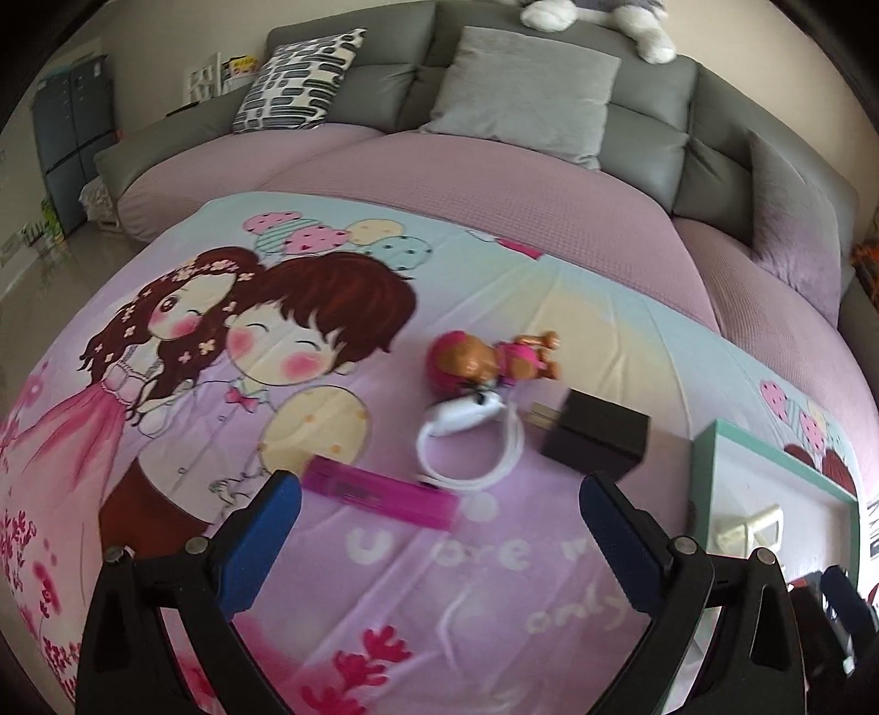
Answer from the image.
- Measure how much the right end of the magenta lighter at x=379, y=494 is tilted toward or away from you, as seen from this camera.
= 8 degrees toward
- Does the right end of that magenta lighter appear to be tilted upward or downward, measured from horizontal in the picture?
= down
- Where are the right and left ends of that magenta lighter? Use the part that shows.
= x=455, y=516 and x=304, y=468
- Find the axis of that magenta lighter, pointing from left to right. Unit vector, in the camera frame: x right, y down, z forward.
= [0.96, 0.26, -0.07]
